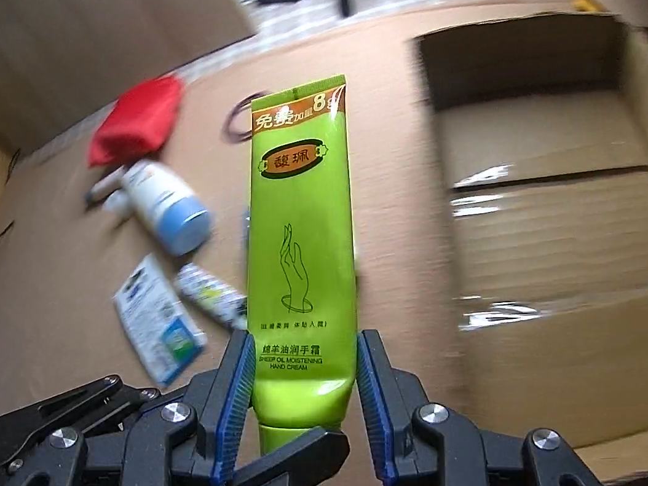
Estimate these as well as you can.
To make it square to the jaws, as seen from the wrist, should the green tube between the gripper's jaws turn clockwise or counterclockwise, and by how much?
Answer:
turn it clockwise by 1 degree
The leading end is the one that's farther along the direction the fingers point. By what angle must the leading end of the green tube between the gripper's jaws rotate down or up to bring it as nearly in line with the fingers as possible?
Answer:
turn it down by 60 degrees
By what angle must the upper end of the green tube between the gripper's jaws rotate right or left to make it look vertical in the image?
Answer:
0 degrees
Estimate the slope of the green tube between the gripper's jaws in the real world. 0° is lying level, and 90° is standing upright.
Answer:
8 degrees
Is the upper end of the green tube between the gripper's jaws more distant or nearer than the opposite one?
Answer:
more distant
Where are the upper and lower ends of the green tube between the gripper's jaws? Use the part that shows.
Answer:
x=301, y=74 and x=304, y=453
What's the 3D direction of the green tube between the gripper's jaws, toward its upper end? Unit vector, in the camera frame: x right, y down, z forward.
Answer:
x=-0.02, y=-0.97, z=0.26
